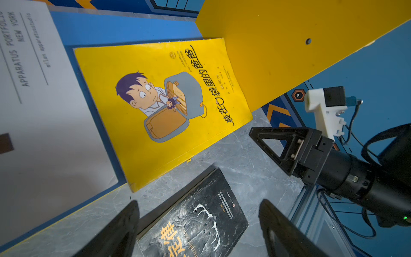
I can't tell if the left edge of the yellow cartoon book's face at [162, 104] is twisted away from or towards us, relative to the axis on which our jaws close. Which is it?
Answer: towards
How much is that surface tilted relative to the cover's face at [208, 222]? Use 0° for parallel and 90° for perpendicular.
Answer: 4°
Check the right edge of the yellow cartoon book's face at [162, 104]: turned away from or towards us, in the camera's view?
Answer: away
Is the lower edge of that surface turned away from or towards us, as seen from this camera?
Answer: towards
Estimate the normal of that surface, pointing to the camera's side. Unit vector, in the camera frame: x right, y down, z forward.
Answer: [0.53, -0.24, -0.81]
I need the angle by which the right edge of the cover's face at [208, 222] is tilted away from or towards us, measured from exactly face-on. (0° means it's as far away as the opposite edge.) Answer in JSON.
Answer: {"direction": "away", "degrees": 34}
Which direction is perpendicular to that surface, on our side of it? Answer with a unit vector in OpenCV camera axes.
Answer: [0.53, -0.31, -0.79]
